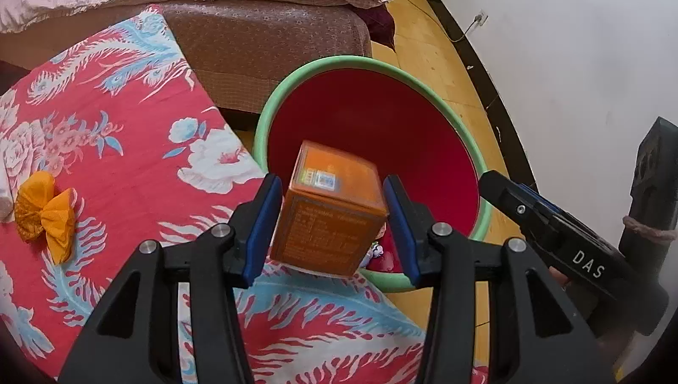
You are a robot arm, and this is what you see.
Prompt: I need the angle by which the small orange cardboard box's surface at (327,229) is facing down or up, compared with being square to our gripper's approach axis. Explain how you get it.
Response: Normal (right, down, forward): [-0.01, 0.55, -0.84]
Fingers: [-0.02, -0.54, 0.84]
Result: down by 1°

